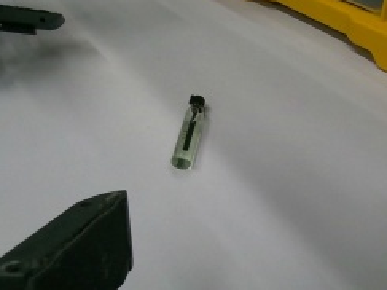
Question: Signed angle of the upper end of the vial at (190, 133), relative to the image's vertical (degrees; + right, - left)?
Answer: 15

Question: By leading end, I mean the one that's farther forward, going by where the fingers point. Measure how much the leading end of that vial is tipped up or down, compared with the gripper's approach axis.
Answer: Up by 35 degrees

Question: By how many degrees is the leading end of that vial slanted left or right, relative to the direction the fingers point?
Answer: Right by 5 degrees

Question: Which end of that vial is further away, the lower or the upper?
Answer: Upper

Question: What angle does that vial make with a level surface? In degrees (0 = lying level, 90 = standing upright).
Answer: 2 degrees

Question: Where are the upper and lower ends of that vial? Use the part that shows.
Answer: (200, 96) and (181, 169)

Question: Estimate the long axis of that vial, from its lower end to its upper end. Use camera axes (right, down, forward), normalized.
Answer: [0.19, -0.74, 0.64]

